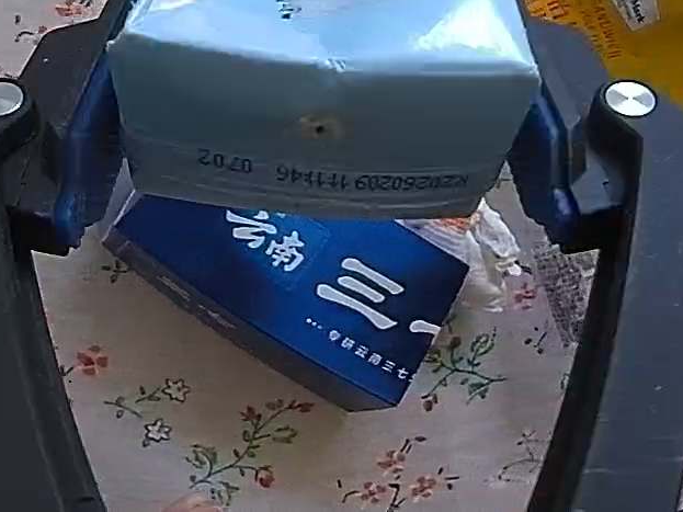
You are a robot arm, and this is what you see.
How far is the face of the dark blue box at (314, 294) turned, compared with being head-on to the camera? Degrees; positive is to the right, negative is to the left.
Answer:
16
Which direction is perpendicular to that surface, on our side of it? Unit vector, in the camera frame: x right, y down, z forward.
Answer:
x=0.31, y=-0.03, z=-0.95
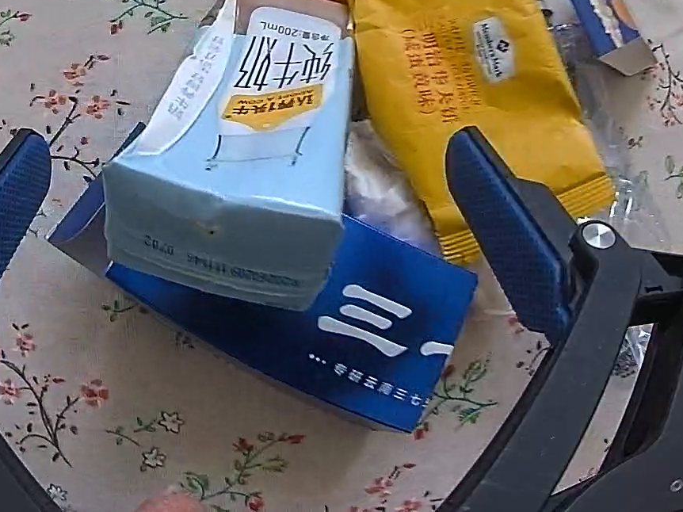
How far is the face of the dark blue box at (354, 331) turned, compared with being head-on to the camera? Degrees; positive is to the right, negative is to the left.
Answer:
13
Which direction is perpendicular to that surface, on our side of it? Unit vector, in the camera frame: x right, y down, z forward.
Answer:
x=0.19, y=-0.08, z=-0.98
